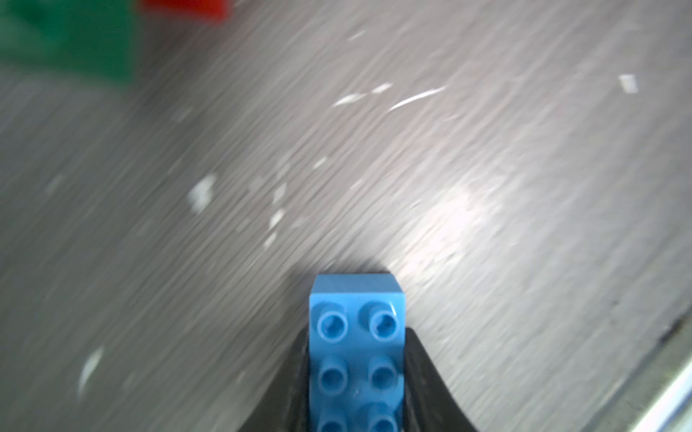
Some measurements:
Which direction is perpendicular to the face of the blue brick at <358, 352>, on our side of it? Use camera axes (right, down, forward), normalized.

x=0.03, y=0.00, z=-1.00

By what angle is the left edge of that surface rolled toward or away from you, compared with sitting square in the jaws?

toward me by 3°

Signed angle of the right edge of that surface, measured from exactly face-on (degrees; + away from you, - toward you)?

5

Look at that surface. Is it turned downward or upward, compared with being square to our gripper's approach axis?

upward

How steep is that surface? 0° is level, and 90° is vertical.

6°

